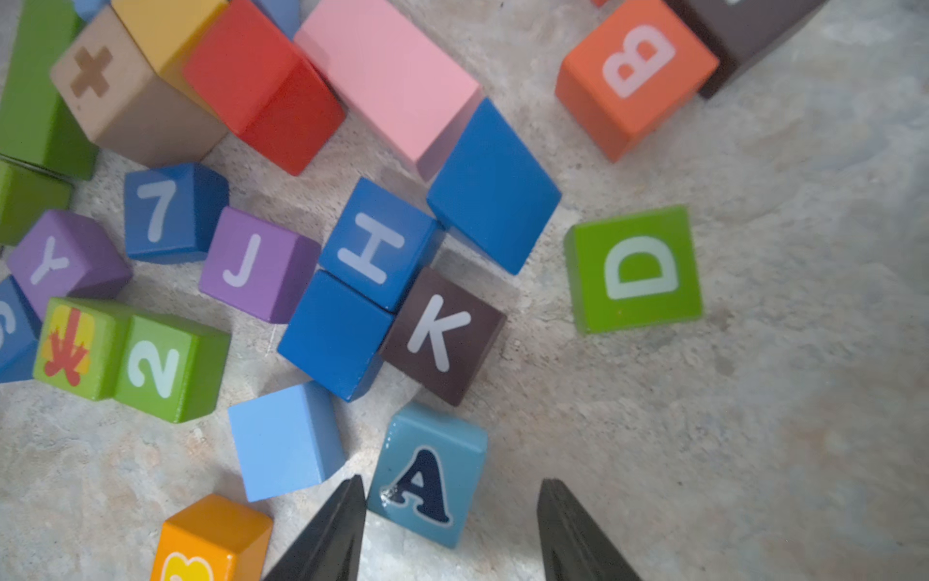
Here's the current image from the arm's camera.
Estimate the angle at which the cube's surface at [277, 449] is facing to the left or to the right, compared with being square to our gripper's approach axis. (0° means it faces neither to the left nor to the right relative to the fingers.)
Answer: 10 degrees left.
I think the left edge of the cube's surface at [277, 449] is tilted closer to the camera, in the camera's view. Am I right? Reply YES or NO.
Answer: NO
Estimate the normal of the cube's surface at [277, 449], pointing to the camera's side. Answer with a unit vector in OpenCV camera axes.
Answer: x=-0.12, y=-0.04, z=-0.99
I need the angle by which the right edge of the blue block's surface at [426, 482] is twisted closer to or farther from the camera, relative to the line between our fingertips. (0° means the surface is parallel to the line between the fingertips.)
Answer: 7 degrees closer.
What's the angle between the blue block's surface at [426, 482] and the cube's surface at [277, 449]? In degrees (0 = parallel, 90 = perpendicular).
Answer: 2 degrees.
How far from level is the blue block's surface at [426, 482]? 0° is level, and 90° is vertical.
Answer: 2 degrees.
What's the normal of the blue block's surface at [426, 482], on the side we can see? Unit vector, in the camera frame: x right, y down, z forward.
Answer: x=-0.09, y=-0.05, z=-0.99
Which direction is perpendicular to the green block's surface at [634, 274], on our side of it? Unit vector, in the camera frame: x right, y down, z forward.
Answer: x=-0.14, y=-0.03, z=-0.99
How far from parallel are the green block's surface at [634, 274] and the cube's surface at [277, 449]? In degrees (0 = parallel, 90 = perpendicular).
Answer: 2 degrees.
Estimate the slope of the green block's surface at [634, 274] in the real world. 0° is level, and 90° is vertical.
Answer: 3 degrees.
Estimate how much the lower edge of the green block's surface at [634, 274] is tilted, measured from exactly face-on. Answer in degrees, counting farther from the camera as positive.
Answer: -4
